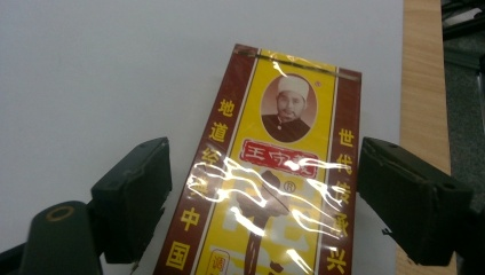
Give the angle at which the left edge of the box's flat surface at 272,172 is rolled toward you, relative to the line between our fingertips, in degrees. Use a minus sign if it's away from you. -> 3
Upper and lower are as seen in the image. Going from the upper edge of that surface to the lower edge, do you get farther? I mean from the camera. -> No
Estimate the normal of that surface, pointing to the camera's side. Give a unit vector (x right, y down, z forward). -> x=0.06, y=-0.43, z=-0.90
